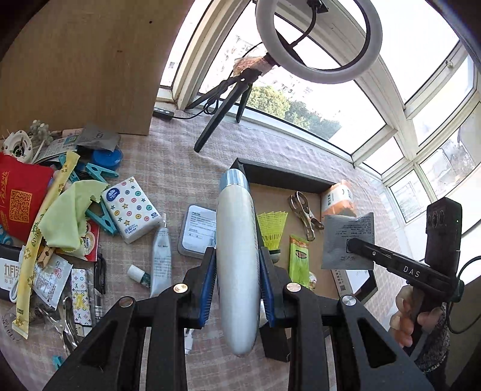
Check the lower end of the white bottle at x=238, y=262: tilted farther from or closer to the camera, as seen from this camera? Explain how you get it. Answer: Ends: lower x=242, y=355; upper x=235, y=168
Axis, upper to lower (right, down, forward): (0.04, 0.76, -0.65)
Result: Closer to the camera.
